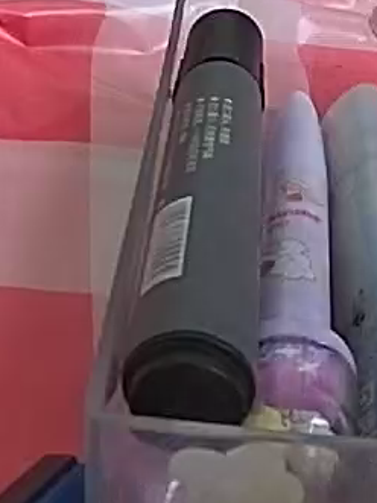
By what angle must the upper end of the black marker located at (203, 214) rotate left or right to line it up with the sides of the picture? turn it left by 6 degrees
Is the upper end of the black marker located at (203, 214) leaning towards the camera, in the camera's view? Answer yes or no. no
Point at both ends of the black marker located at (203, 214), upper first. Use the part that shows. (226, 9) and (184, 421)
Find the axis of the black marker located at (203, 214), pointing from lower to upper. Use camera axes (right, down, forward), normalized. [0.06, -0.55, 0.83]
